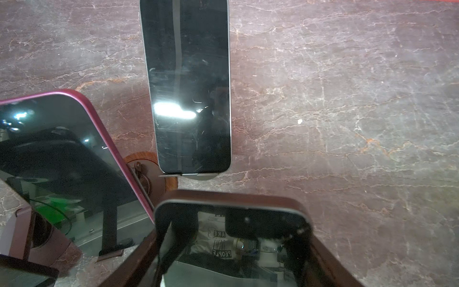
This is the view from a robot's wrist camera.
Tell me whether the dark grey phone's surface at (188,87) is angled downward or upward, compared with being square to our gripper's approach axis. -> upward
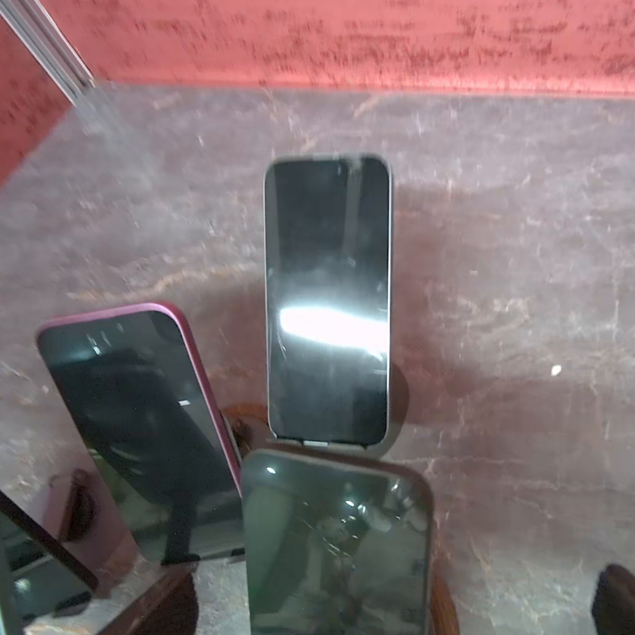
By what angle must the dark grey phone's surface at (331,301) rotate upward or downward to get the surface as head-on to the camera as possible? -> 0°
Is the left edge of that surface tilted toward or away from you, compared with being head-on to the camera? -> away from me
